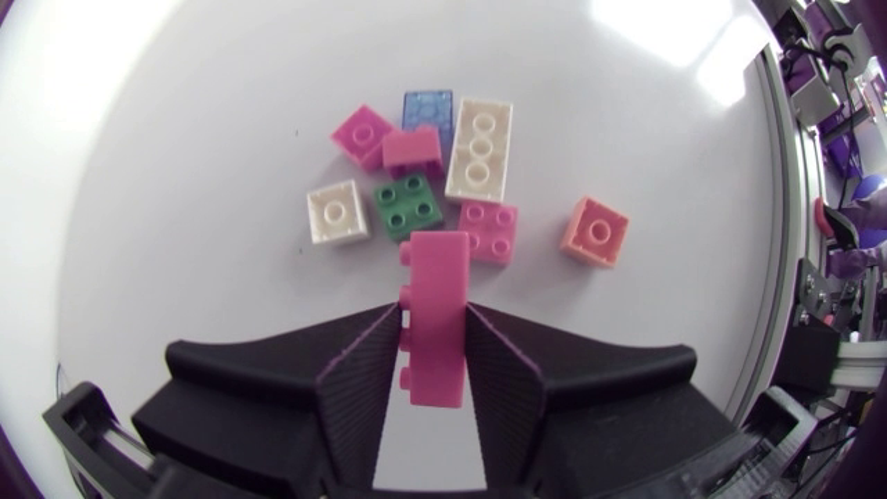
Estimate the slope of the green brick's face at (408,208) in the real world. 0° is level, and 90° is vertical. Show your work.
Normal (right, down, forward): x=-0.08, y=-0.15, z=-0.99
Up: x=-0.07, y=-0.12, z=-0.99
Result: 2°
